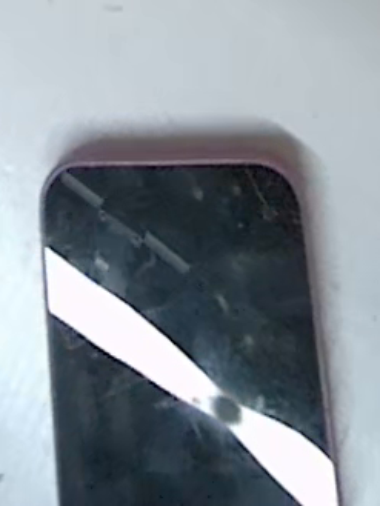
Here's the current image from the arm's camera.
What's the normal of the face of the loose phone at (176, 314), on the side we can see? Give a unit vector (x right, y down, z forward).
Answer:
[-0.10, 0.32, -0.94]
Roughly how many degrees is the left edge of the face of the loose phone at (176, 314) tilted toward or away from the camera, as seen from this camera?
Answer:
7 deg away
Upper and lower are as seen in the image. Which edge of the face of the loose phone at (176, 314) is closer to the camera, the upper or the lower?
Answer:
upper
